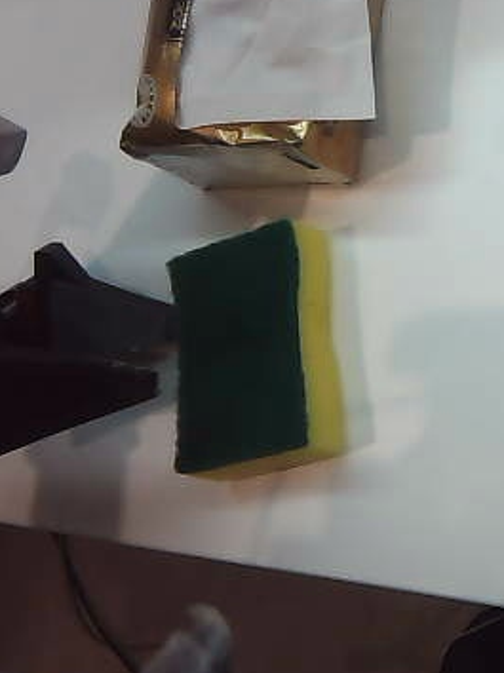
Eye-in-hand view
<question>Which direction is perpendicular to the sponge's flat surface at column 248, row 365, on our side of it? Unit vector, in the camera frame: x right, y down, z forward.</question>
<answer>x=-0.68, y=-0.18, z=-0.71</answer>
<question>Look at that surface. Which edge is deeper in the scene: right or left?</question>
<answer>Left.</answer>
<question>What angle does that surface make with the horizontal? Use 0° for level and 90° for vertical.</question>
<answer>2 degrees.</answer>
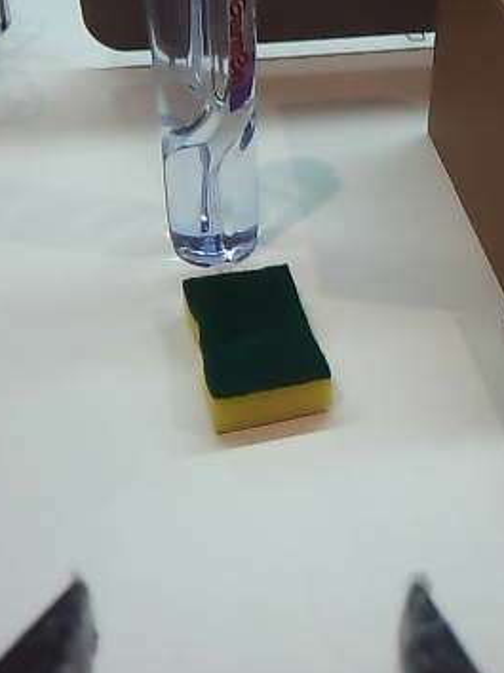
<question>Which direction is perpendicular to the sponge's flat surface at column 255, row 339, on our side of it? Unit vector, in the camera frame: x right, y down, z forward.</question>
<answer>x=-0.03, y=-0.71, z=-0.70</answer>
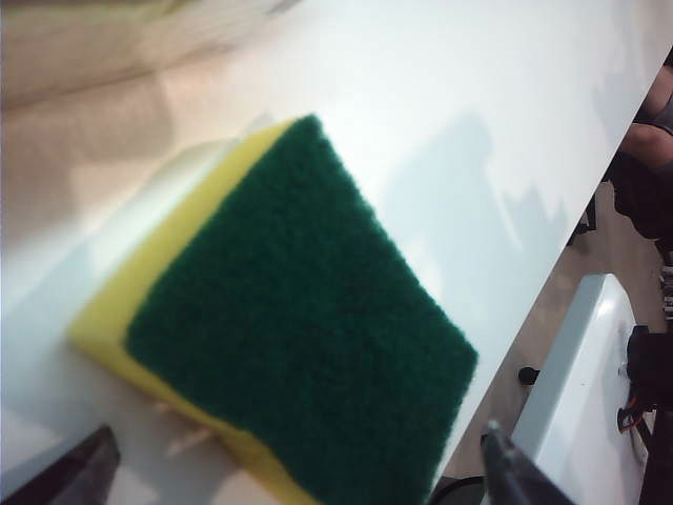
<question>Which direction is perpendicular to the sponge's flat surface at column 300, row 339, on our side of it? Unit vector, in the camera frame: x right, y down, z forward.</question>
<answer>x=0.70, y=-0.08, z=-0.71</answer>
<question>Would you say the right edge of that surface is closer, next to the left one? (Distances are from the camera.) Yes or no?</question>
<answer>No.</answer>
